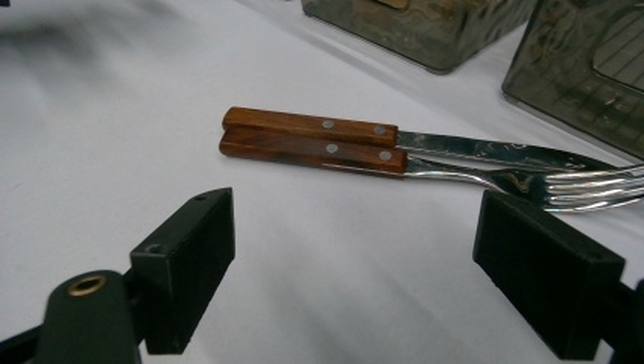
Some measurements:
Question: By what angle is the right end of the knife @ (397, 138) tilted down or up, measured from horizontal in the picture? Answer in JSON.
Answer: {"direction": "down", "degrees": 8}

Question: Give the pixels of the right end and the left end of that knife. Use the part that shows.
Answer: (614, 168) and (223, 115)

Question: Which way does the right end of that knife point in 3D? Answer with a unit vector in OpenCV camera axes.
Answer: [0.98, 0.16, -0.15]

